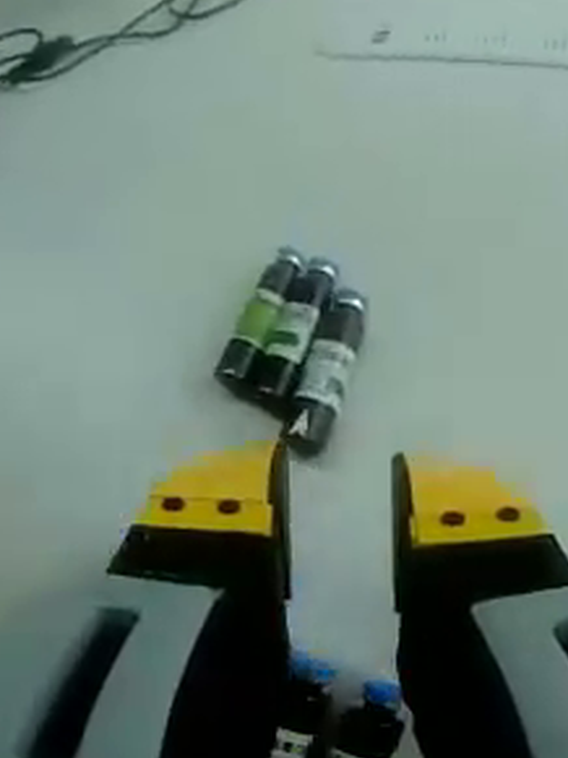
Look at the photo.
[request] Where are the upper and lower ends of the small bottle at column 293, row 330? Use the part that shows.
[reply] column 324, row 259 and column 261, row 401
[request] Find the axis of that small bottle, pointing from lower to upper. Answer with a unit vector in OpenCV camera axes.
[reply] (0.38, -0.88, 0.30)
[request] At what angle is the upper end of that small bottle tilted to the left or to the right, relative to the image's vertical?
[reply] 24 degrees to the right
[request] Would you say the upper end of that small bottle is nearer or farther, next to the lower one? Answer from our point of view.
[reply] farther
